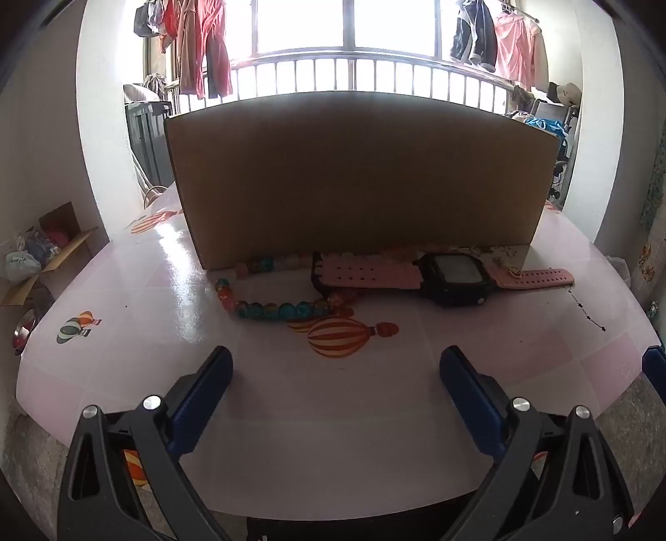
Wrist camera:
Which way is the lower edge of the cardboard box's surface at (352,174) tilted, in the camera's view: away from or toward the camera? away
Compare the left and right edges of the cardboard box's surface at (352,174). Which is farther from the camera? right
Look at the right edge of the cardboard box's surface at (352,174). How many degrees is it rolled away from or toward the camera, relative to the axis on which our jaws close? 7° away
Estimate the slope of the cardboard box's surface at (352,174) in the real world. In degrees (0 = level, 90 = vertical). 90°
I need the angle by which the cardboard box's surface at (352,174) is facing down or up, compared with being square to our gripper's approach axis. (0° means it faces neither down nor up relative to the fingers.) 24° down
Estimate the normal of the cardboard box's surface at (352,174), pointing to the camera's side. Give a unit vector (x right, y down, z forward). [0.12, 0.61, -0.78]
